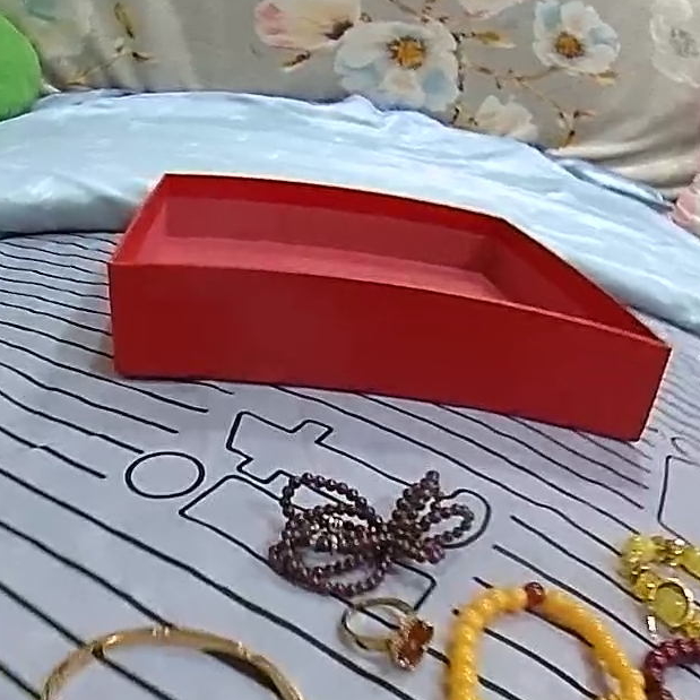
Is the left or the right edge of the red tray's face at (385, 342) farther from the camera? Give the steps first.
Normal (right, down, forward): (0.14, 0.43, -0.89)
Result: the right edge

